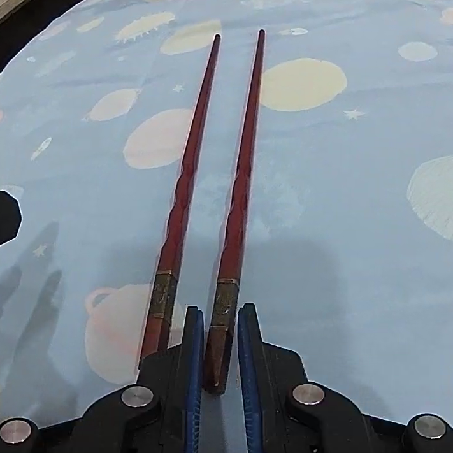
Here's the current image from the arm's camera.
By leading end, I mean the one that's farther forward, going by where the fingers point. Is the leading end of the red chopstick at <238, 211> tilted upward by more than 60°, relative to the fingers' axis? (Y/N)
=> N
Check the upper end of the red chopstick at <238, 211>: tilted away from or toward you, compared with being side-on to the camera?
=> away
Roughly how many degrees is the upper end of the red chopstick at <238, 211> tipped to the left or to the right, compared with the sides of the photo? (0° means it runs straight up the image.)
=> right by 8°
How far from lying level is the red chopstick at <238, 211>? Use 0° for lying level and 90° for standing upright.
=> 1°
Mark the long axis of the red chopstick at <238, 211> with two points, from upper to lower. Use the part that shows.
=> <262, 30> and <211, 393>
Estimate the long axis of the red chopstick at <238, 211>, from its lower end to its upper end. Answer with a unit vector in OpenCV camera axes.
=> (0.13, -0.79, 0.60)
